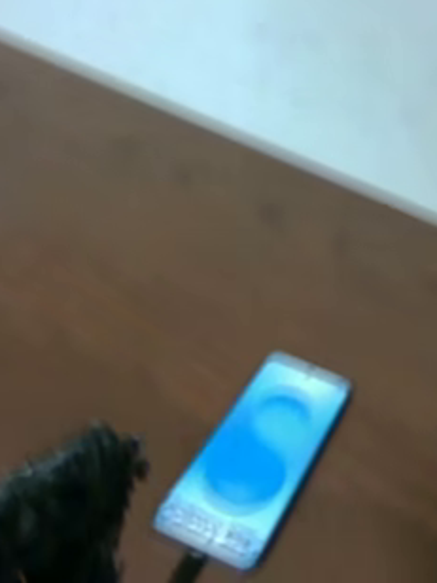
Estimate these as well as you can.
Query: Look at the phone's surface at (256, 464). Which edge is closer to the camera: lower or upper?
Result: the lower edge
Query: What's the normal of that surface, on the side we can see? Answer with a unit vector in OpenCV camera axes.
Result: [0.01, -0.70, -0.71]
